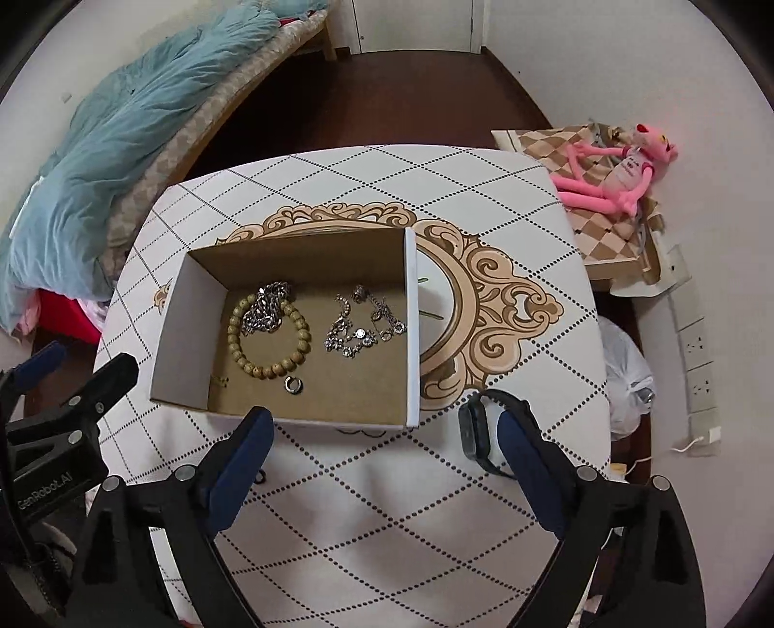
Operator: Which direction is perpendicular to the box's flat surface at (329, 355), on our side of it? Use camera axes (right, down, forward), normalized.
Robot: x=-0.07, y=-0.38, z=-0.92
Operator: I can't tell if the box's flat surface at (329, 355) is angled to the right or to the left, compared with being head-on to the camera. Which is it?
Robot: left
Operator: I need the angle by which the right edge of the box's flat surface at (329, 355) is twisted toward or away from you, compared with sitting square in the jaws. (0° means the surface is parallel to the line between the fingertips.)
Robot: toward by 5 degrees
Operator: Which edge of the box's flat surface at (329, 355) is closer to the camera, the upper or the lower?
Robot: lower
